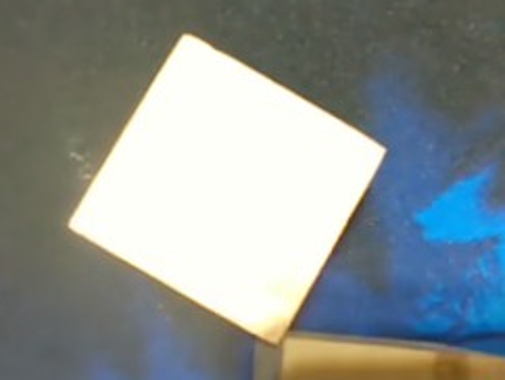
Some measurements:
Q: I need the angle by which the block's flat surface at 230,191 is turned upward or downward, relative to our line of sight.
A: Upward by 5 degrees
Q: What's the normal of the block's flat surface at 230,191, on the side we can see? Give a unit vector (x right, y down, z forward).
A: (0.09, -0.09, -0.99)
